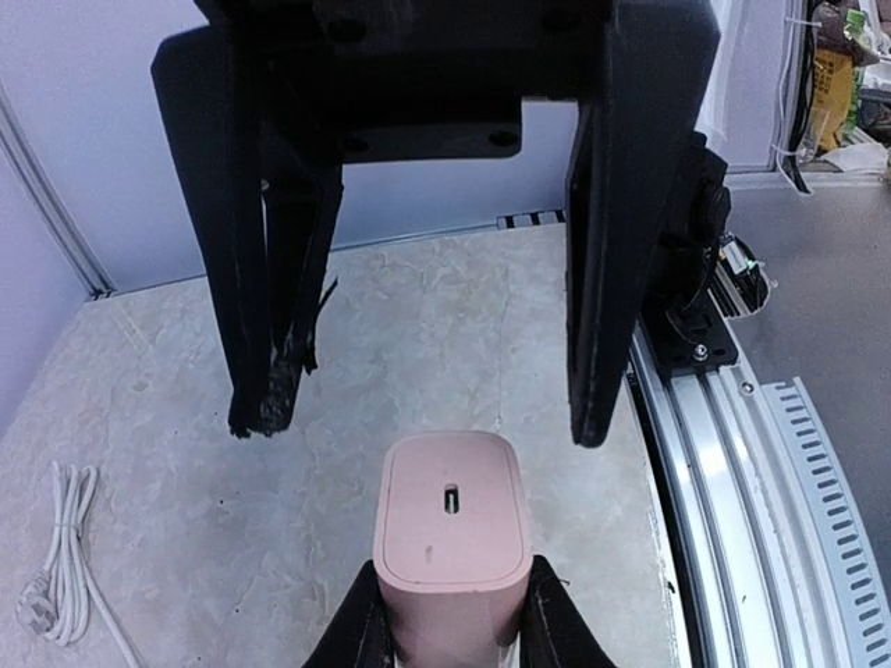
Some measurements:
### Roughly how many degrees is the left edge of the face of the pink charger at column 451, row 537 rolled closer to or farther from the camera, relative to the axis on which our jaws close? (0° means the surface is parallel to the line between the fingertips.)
1 degree farther from the camera

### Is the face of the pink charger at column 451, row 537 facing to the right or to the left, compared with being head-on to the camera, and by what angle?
3 degrees to the left

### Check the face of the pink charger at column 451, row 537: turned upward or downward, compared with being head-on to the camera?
upward

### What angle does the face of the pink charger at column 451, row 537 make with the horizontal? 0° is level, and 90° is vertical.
13 degrees

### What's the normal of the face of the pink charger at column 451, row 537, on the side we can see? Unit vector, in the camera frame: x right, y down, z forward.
[-0.05, -0.83, -0.56]

